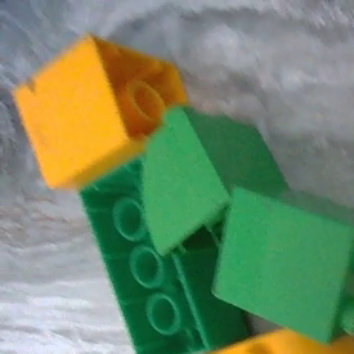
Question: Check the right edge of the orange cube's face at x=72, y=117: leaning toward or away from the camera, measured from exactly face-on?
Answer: toward

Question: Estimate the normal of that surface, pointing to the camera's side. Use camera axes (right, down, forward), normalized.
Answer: [-0.71, -0.03, -0.71]

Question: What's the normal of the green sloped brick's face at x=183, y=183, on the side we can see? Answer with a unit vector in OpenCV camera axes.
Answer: [-0.70, -0.05, -0.71]

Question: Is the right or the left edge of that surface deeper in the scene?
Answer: left

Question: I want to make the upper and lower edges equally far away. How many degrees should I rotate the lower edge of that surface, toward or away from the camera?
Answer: turn it 3° away from the camera

